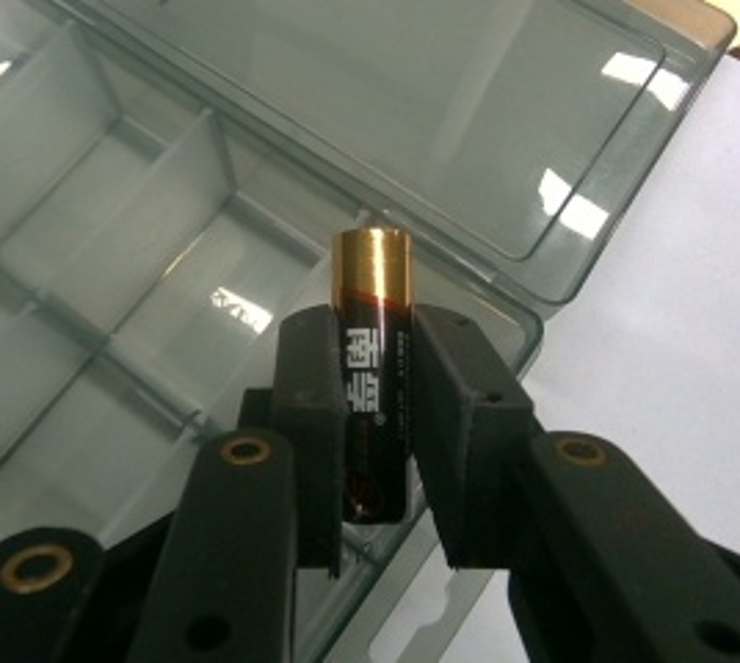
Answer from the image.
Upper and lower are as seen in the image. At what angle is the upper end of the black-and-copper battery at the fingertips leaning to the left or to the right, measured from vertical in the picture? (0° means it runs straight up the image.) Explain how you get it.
Ends: upper <375, 227>; lower <379, 524>
Result: 1 degree left

